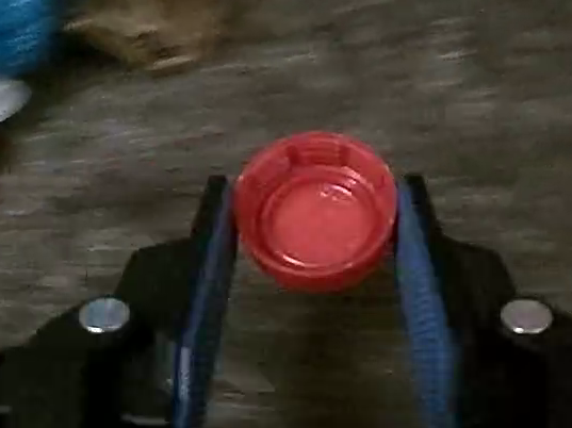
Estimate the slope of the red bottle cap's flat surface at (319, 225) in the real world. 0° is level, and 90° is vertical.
13 deg
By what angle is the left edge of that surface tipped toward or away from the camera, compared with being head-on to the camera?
away by 5 deg
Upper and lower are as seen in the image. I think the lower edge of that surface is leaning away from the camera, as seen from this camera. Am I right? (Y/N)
N
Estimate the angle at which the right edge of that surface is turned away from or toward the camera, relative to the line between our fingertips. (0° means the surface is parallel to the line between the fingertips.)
toward by 5 deg
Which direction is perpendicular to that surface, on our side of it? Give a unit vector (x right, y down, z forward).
x=-0.13, y=-0.34, z=-0.93
